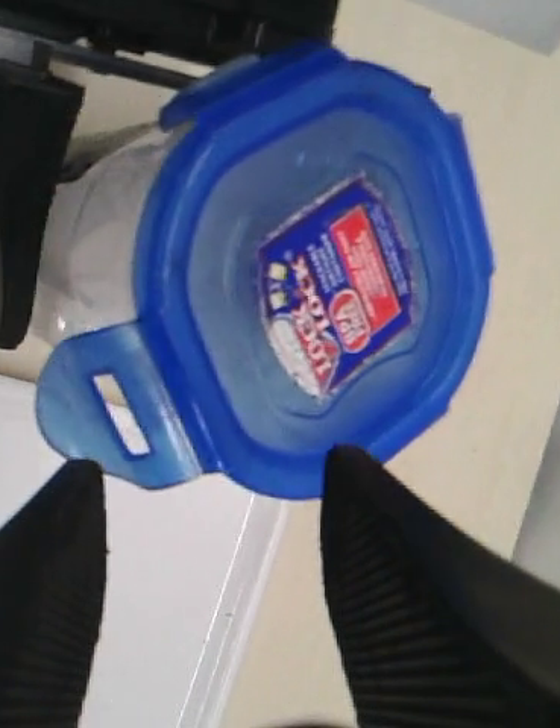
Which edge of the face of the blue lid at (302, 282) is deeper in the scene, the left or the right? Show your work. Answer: Normal (right, down, forward): (0.59, 0.19, -0.78)
Result: Right.
